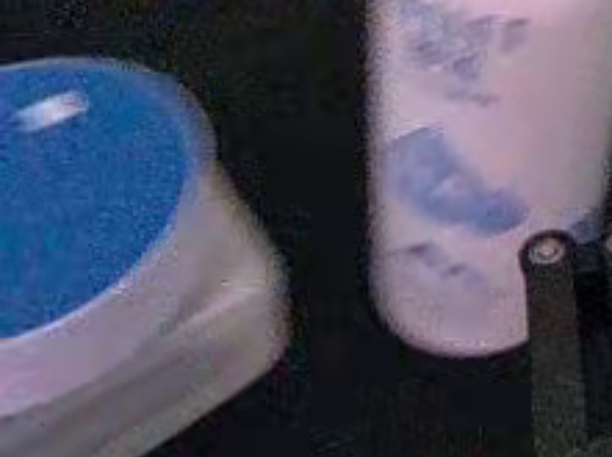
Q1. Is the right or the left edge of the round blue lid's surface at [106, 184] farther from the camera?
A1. Left.

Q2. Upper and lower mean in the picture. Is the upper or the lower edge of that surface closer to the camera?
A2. Lower.

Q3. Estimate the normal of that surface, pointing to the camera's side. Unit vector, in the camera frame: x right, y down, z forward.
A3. x=-0.19, y=-0.49, z=-0.85

